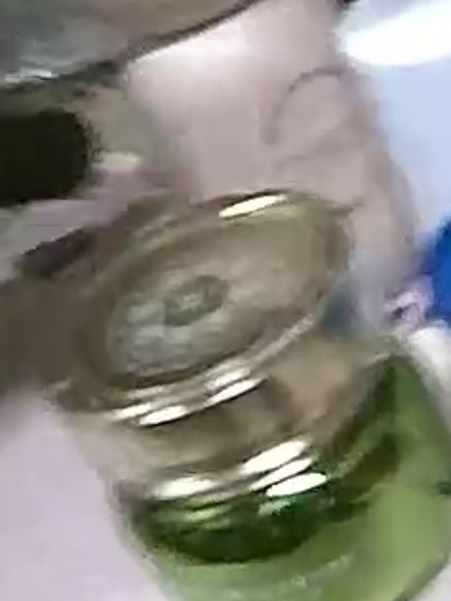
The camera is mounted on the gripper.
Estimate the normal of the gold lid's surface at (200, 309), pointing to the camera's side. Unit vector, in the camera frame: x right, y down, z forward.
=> x=-0.43, y=-0.72, z=-0.55
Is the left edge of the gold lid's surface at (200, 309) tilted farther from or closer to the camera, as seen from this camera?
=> Farther.
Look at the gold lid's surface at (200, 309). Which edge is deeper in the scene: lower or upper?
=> Upper.
